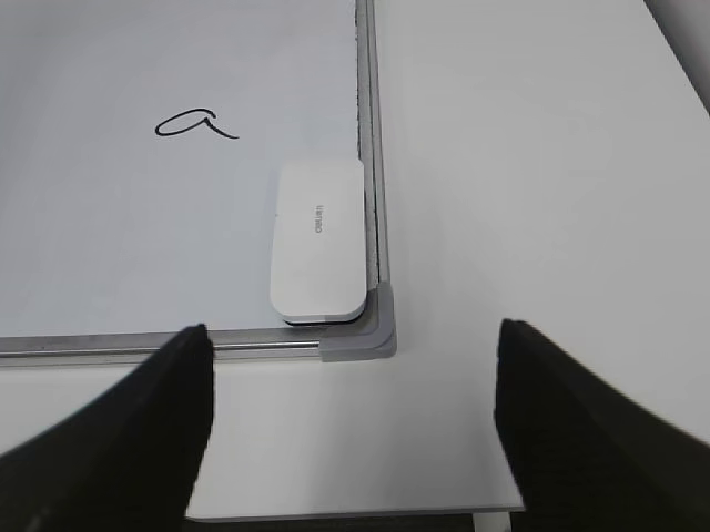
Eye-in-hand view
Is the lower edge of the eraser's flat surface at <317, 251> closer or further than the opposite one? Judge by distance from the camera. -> Closer.
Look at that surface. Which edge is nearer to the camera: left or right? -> The right edge.
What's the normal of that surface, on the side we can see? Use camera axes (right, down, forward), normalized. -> (-0.08, -0.52, -0.85)
